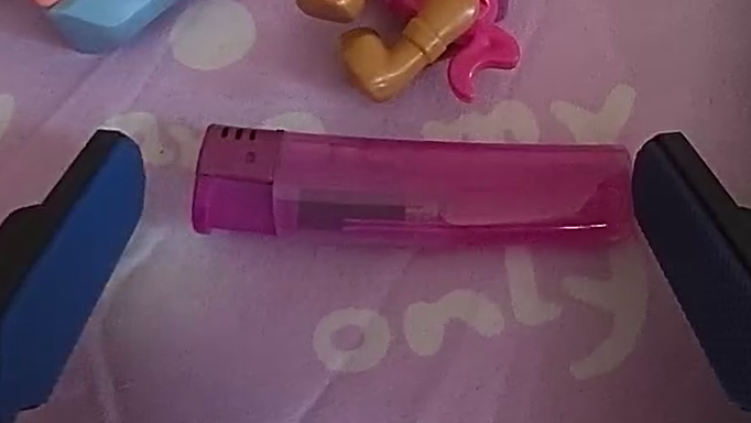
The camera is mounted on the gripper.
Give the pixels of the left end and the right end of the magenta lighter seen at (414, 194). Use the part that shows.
(195, 174) and (634, 197)
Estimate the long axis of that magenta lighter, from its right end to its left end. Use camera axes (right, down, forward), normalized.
(-1.00, -0.07, -0.02)
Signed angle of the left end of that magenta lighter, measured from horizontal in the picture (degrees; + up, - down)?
3
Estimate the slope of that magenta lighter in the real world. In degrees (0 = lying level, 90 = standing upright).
4°
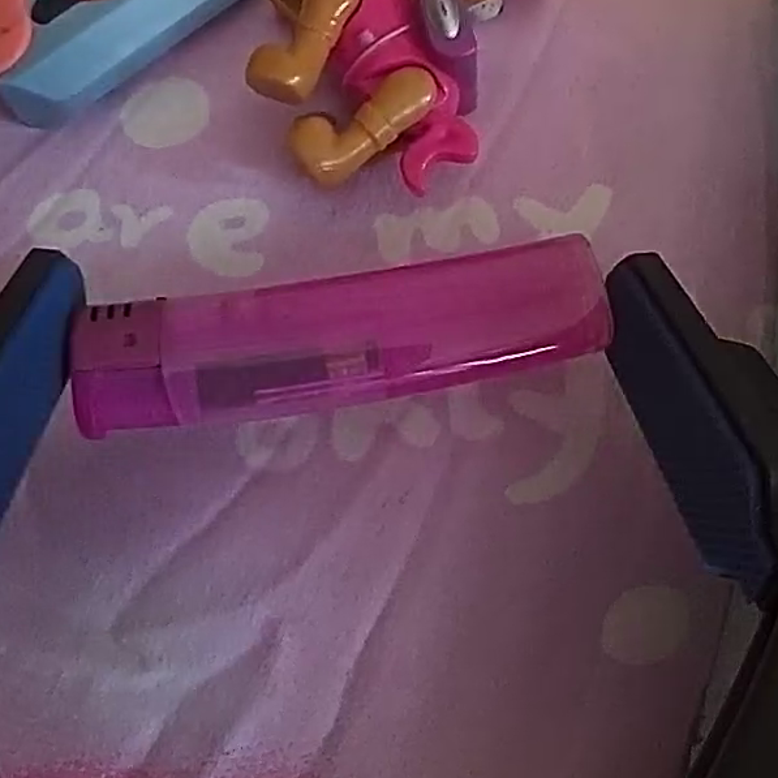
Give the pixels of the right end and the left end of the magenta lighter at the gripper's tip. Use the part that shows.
(603, 281) and (69, 377)
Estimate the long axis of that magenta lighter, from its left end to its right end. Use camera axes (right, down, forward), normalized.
(0.97, -0.20, 0.12)
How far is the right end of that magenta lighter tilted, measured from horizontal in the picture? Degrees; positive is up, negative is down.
10
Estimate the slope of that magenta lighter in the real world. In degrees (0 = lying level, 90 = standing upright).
6°
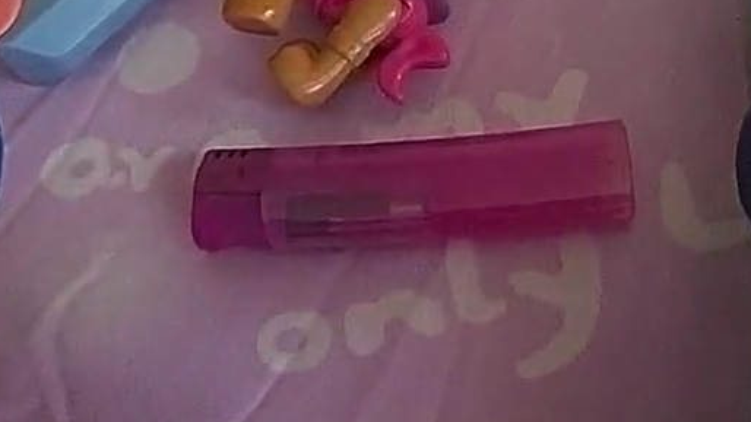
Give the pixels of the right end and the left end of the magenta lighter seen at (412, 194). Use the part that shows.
(631, 170) and (192, 203)
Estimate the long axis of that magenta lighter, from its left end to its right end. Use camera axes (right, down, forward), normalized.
(0.99, -0.06, -0.15)
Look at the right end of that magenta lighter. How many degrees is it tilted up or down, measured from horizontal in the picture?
4° up
